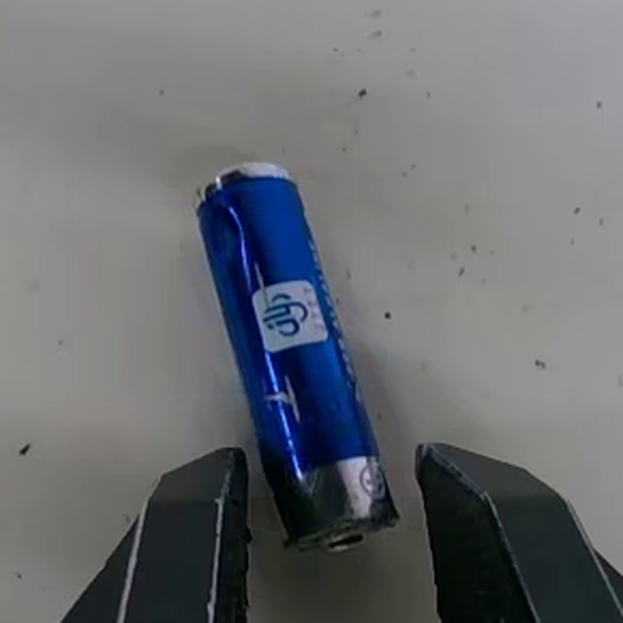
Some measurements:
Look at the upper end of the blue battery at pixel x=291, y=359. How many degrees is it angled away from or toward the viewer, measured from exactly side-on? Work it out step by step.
Ends: upper x=234, y=167; lower x=346, y=546
Axis, lower to upper (right, down, forward): [-0.28, -0.92, 0.26]
Result: 13 deg away.
